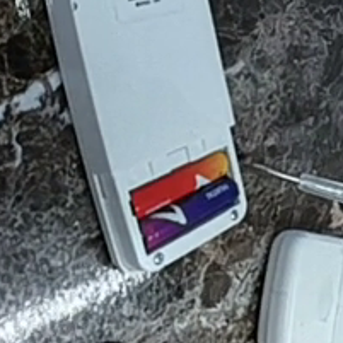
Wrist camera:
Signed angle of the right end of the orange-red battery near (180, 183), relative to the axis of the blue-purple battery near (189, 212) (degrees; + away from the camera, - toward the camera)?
-1

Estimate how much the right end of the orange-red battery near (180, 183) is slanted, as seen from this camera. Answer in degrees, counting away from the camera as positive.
38

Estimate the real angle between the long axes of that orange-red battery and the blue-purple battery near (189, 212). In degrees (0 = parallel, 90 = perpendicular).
1 degree.

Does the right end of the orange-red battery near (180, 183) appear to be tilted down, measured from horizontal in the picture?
No.

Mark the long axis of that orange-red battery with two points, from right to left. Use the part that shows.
(229, 159) and (132, 207)

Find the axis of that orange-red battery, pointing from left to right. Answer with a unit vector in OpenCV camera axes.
[0.72, -0.34, 0.61]

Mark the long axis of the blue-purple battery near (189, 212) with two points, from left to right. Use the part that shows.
(140, 238) and (237, 186)

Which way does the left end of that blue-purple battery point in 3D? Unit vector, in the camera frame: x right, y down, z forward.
[-0.71, 0.33, -0.62]

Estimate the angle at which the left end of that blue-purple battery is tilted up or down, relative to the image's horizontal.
Down by 28 degrees.

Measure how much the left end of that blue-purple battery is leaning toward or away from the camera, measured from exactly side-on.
Toward the camera by 38 degrees.

